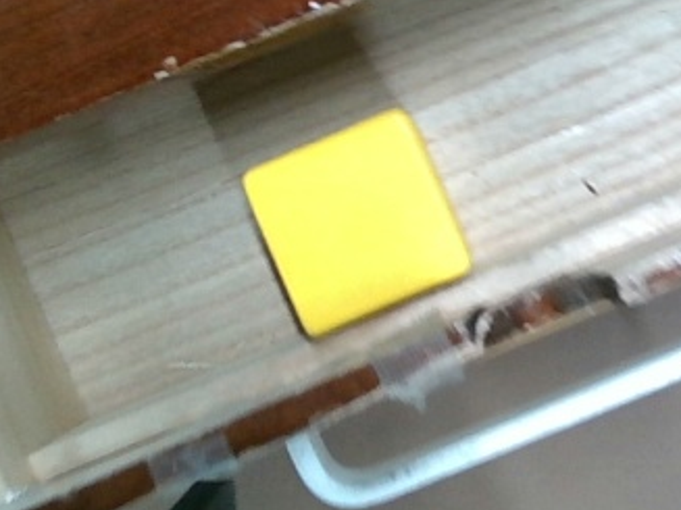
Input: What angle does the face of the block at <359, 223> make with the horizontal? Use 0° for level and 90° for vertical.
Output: 4 degrees
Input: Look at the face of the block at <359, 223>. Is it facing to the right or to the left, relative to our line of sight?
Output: left
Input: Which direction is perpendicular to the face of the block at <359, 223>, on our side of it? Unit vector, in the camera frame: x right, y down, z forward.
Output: (-0.22, 0.00, -0.97)
